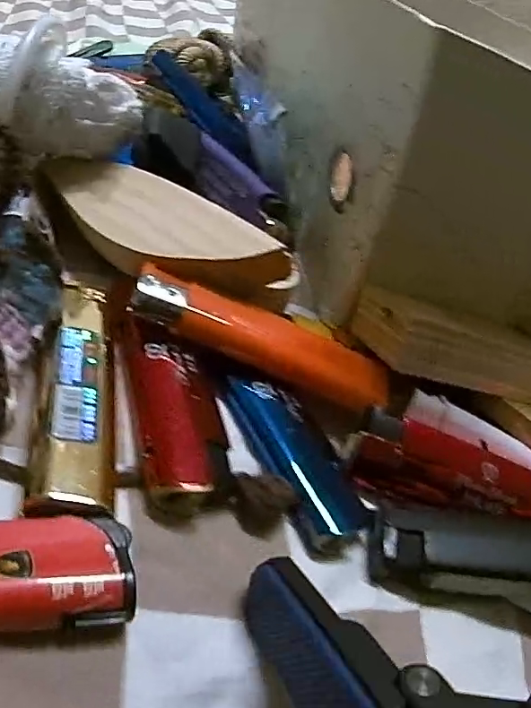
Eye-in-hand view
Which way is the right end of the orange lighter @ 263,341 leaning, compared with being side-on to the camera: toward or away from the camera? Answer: Away.
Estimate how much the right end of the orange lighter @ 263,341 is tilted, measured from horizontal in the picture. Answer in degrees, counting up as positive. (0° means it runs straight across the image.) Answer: -24
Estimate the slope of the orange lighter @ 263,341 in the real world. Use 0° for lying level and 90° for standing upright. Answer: 4°.
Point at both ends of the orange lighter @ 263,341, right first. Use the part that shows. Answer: 389,400 and 133,287
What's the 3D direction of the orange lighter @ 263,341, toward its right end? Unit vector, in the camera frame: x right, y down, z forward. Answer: x=0.90, y=0.37, z=0.20
